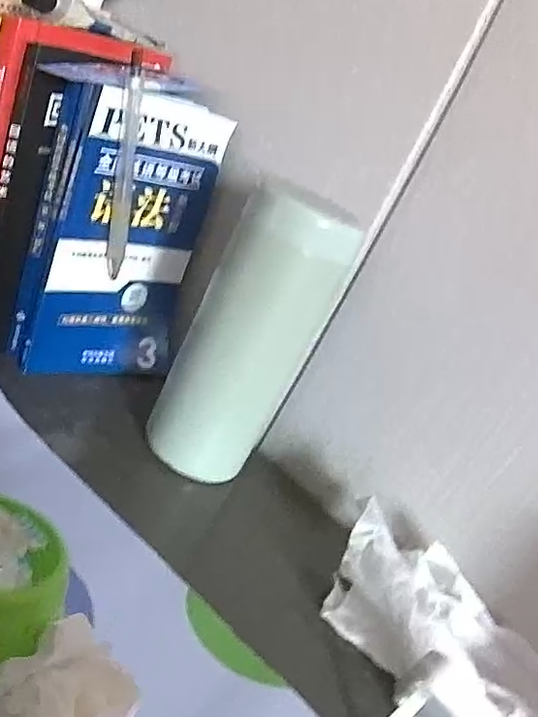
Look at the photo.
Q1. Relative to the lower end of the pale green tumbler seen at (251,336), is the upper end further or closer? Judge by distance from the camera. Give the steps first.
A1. Ends: upper (322,200); lower (178,472)
Axis, lower to upper (right, down, forward): x=0.46, y=-0.81, z=-0.37
Result: closer

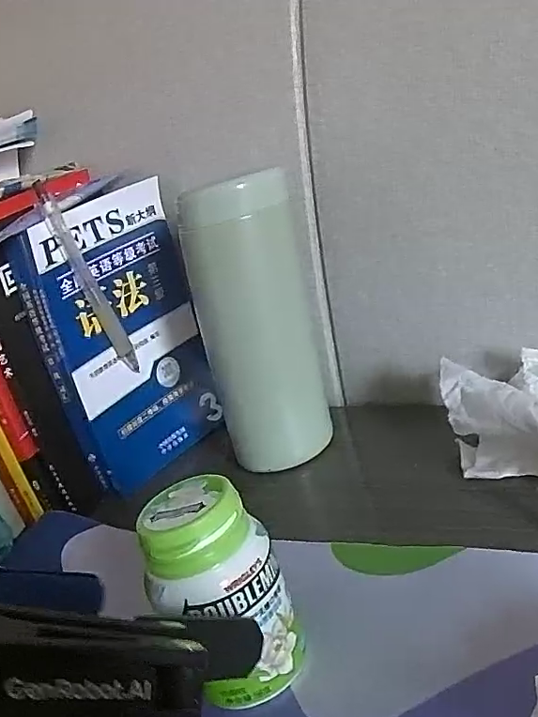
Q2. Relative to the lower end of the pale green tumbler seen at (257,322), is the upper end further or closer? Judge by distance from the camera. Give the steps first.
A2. Ends: upper (231,178); lower (292,467)
Axis, lower to upper (right, down, forward): x=-0.25, y=-0.91, z=-0.33
Result: closer

